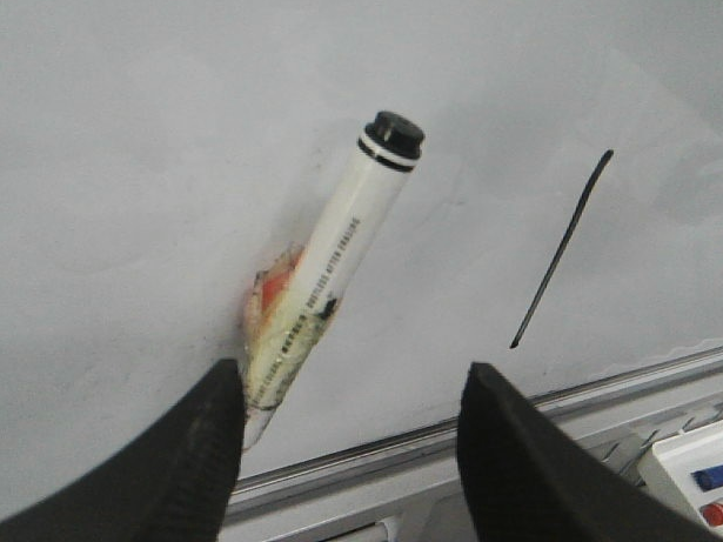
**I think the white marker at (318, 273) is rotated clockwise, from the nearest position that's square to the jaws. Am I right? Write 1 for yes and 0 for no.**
1

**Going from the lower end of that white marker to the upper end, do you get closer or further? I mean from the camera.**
closer

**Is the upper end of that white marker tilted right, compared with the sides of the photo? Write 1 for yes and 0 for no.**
1

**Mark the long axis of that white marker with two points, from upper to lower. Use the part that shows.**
(401, 117) and (228, 438)

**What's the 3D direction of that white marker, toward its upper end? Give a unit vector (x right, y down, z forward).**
x=0.45, y=-0.77, z=-0.46

